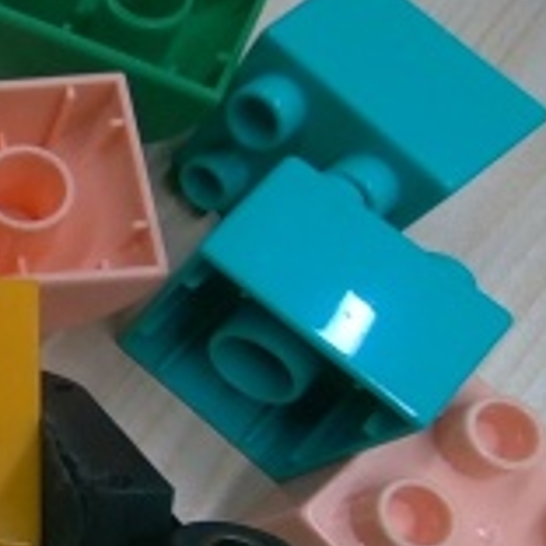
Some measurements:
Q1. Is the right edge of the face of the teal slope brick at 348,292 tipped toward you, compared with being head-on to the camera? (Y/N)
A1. N

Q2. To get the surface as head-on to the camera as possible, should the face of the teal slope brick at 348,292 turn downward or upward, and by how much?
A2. turn it down by 27 degrees

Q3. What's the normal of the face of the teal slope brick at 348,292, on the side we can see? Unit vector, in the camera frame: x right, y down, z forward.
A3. [0.42, -0.42, -0.81]

